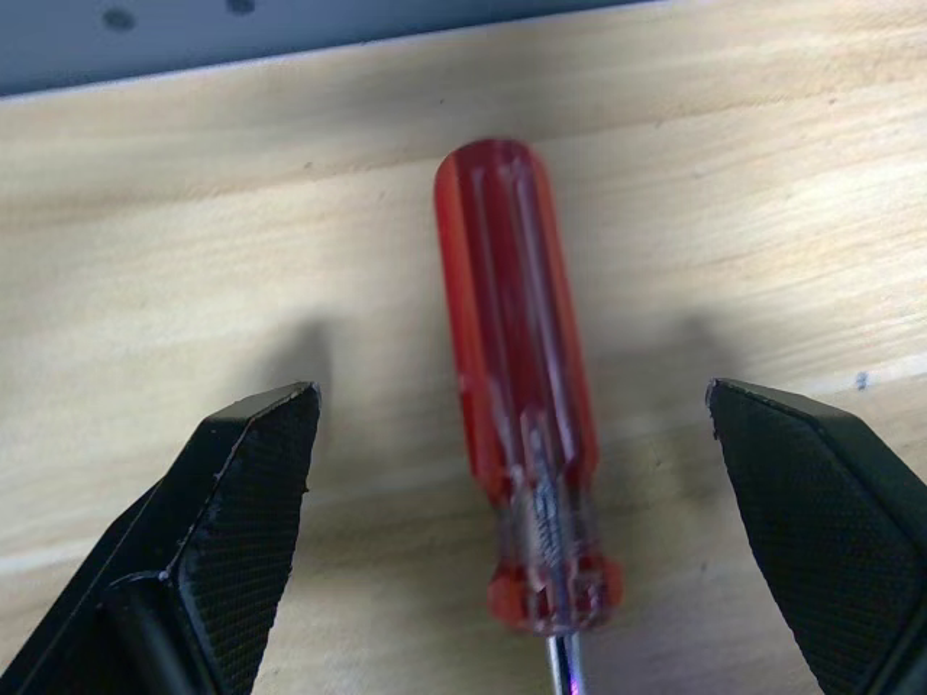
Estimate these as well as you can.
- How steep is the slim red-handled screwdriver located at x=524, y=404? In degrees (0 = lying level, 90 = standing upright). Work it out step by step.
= Ends: lower x=571, y=694; upper x=480, y=140
Axis, upper to lower (right, down, forward): (0.14, 0.96, -0.23)
Up: (0.02, -0.25, -0.97)
Result: 1°
